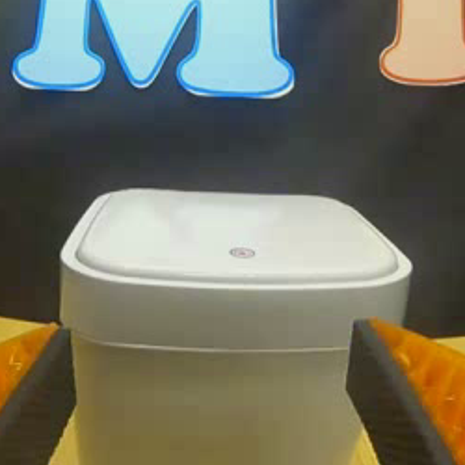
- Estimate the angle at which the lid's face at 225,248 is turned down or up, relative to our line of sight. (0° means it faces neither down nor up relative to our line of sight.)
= 70 deg up
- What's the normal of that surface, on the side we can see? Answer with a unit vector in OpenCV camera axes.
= (0.05, -0.95, -0.31)
